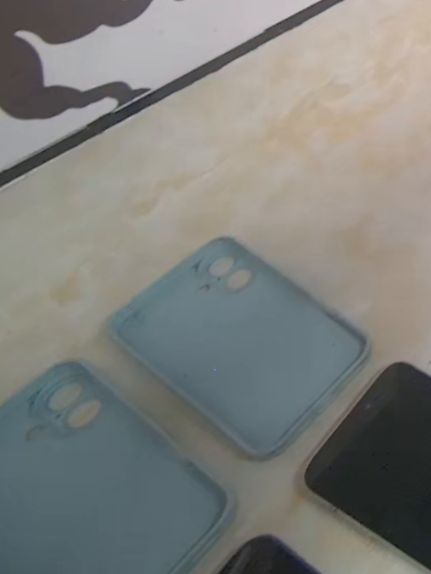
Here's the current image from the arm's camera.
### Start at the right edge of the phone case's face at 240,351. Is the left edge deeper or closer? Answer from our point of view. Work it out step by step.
Normal (right, down, forward): (-0.34, -0.55, -0.76)
Result: Deeper

